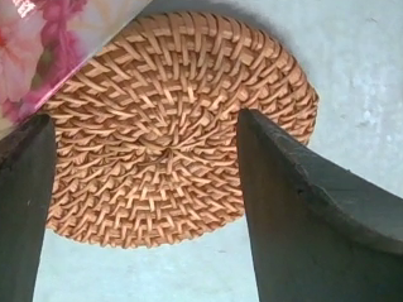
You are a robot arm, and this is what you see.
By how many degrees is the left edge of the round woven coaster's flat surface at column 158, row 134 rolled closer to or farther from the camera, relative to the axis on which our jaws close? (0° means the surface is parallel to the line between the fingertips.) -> Closer to the camera by 12 degrees.
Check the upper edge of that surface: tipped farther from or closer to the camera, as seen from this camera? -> Closer to the camera.
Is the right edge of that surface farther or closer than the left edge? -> Farther.
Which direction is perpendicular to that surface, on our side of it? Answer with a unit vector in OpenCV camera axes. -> [0.29, 0.70, -0.65]
